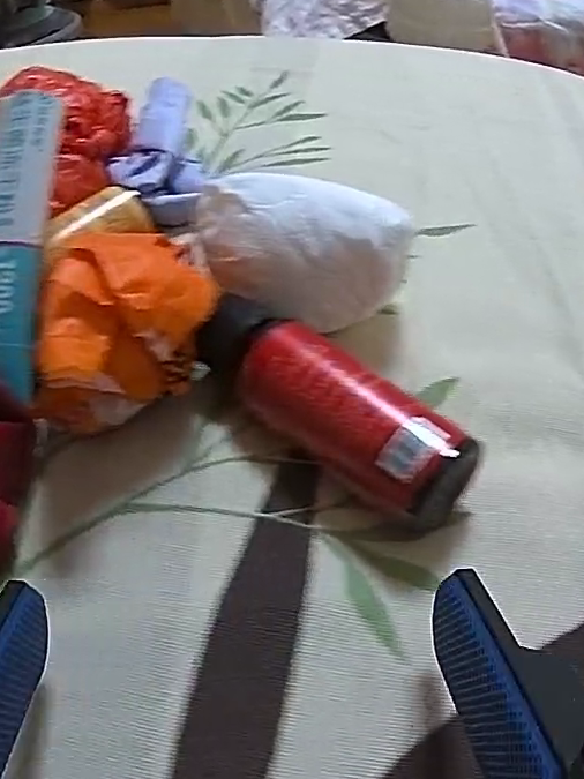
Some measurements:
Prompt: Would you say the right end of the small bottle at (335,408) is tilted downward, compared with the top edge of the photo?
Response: Yes.

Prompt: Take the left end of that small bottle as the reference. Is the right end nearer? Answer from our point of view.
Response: Yes.

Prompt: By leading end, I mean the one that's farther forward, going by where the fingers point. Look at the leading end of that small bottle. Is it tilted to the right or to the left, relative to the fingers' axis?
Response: Left.

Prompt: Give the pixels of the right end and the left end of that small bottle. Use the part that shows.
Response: (459,502) and (209,315)

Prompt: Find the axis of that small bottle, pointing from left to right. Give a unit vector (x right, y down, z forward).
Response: (0.70, 0.52, -0.49)

